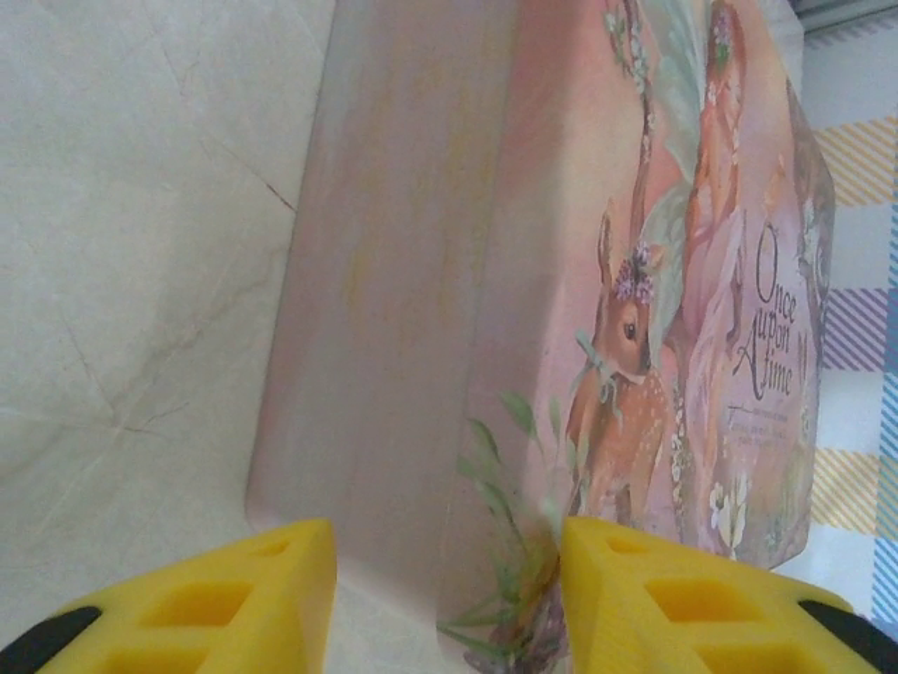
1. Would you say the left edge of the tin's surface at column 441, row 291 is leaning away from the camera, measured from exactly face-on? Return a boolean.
true
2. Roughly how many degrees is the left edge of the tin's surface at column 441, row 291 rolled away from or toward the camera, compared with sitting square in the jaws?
away by 42°
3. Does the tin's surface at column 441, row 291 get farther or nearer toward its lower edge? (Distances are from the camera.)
nearer
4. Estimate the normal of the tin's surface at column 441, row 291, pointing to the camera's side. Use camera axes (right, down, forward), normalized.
[-0.66, -0.19, -0.73]
